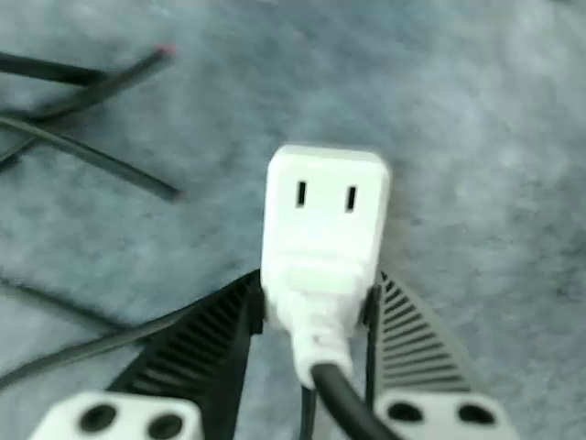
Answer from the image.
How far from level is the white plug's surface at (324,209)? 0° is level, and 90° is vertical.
5 degrees

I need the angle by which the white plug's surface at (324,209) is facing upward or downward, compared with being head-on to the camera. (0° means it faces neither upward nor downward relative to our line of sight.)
20 degrees downward

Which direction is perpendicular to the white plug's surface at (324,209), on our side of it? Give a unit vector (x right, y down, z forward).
x=-0.17, y=0.36, z=-0.92

